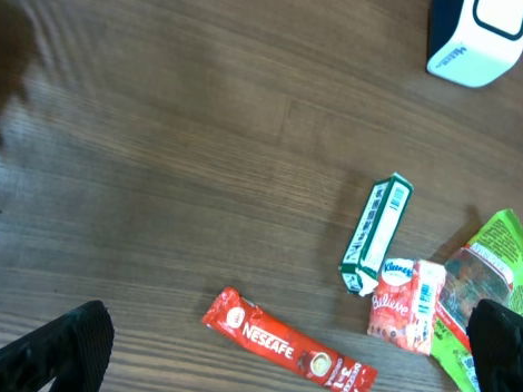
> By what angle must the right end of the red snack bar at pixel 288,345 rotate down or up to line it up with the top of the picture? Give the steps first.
Ends: right 372,387; left 209,306
Result: Turn it 26 degrees up.
